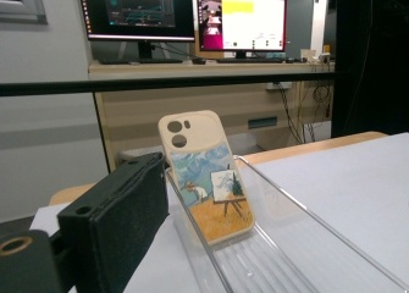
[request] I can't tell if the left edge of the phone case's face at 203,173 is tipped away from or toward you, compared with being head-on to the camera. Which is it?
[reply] toward
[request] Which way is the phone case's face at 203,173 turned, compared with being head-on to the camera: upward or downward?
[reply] up
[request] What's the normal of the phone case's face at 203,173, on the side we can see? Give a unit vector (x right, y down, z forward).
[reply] x=0.16, y=-0.45, z=-0.88
